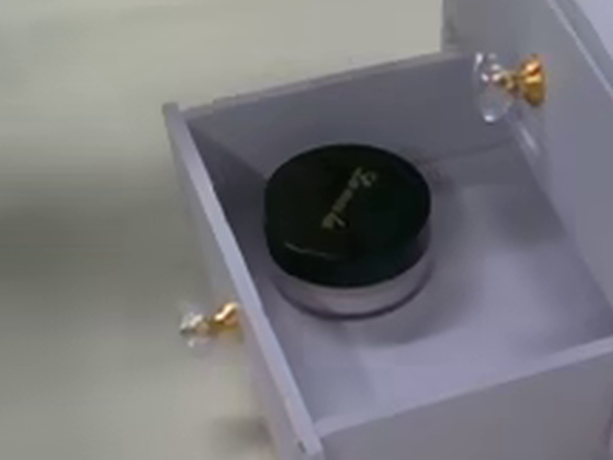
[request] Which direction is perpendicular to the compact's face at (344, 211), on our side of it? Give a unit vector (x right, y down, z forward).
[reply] [-0.07, -0.71, -0.70]
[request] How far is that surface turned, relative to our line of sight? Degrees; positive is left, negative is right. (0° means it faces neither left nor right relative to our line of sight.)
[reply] 4
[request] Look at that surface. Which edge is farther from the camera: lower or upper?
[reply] Upper.
